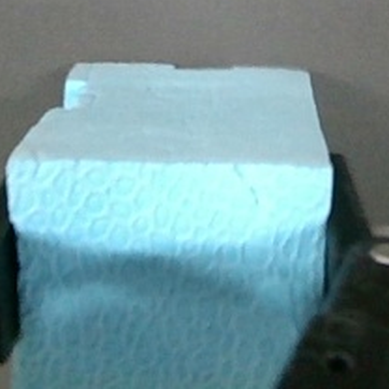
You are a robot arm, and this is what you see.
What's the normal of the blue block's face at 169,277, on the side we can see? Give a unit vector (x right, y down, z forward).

(-0.01, 0.47, -0.88)

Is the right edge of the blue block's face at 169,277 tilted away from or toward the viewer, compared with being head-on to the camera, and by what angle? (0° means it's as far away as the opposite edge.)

toward by 2 deg

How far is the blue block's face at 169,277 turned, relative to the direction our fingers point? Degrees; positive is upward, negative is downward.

-5

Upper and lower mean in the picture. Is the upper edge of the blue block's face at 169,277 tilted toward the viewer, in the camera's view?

yes

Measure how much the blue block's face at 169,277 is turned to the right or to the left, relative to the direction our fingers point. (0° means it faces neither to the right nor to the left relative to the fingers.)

right by 2 deg

